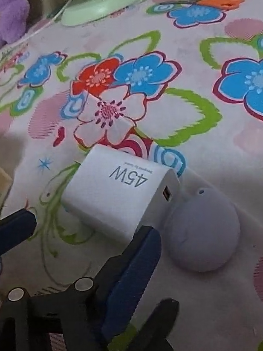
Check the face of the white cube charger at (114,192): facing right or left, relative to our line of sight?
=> left
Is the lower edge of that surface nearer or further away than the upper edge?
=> nearer
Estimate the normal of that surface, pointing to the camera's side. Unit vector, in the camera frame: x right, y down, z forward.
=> x=-0.37, y=-0.50, z=-0.78
